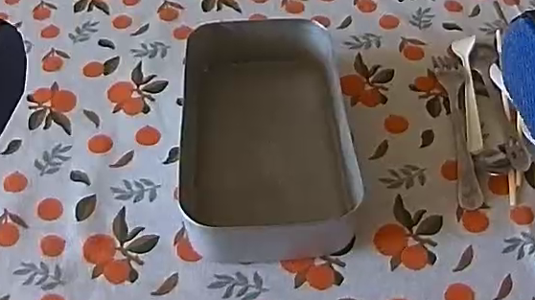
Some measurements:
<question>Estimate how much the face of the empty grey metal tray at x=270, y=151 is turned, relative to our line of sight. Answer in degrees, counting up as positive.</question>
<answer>36</answer>
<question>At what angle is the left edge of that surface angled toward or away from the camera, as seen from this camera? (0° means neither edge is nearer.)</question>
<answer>0 degrees</answer>
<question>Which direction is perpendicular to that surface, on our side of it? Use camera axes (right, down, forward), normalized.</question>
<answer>[0.00, -0.59, -0.81]</answer>
